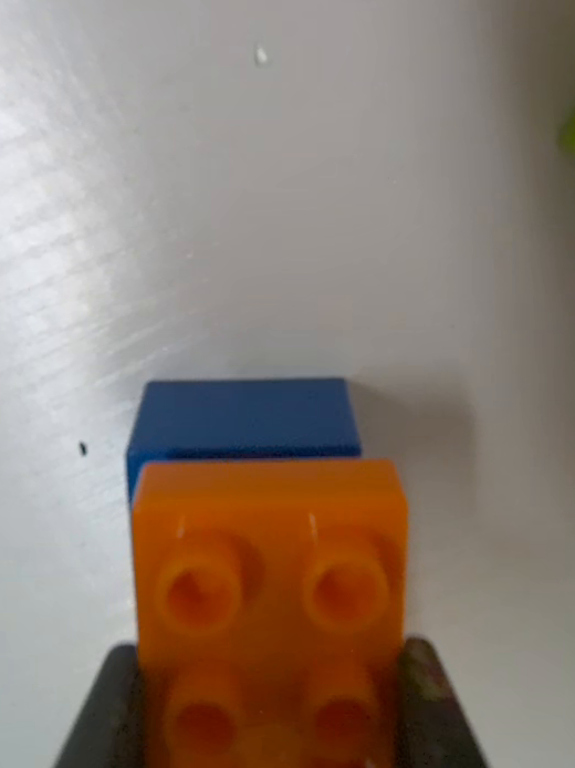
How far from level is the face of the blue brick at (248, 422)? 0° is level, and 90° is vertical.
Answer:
90 deg
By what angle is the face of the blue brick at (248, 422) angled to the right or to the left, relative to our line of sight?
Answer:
Left by 2 deg
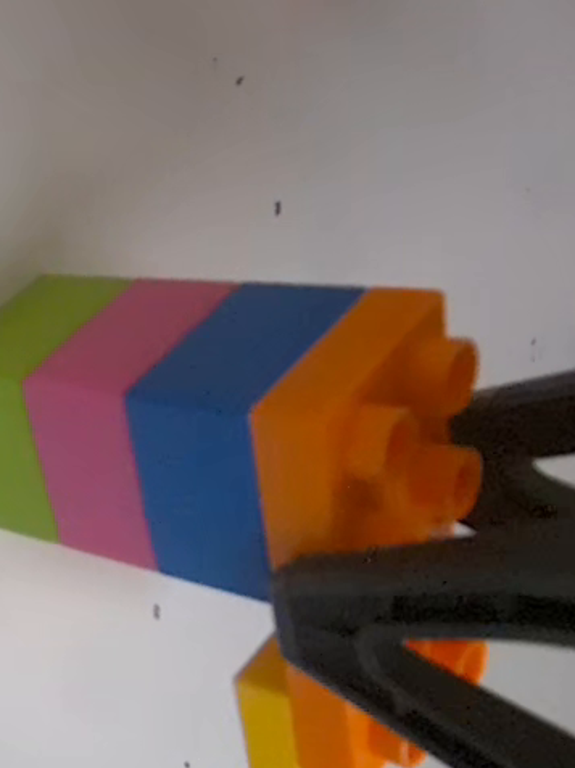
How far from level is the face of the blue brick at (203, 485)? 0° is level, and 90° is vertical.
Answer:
79 deg
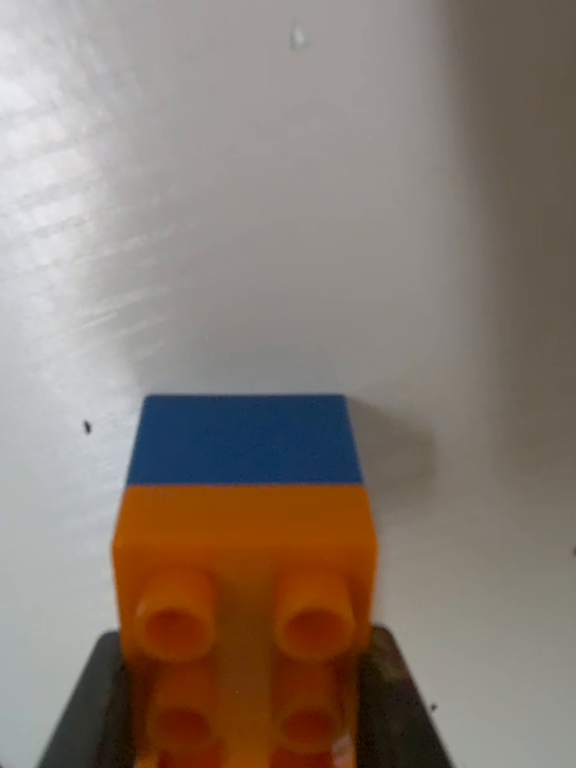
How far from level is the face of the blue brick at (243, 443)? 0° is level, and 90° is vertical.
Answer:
89 deg
